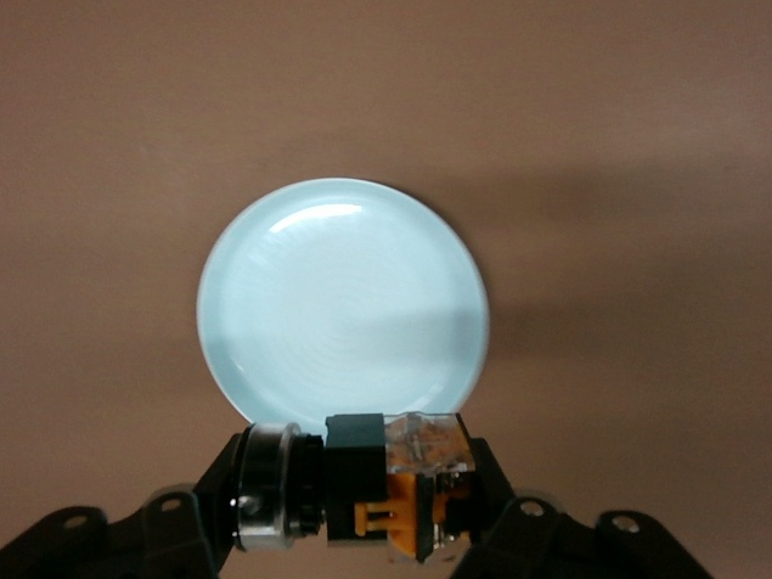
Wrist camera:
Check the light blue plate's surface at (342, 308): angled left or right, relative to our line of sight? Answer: Left.
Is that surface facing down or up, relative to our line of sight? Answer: Down.
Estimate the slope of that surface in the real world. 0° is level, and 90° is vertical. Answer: 1 deg.
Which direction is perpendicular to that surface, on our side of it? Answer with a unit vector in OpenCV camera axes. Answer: (-0.08, 0.21, -0.97)
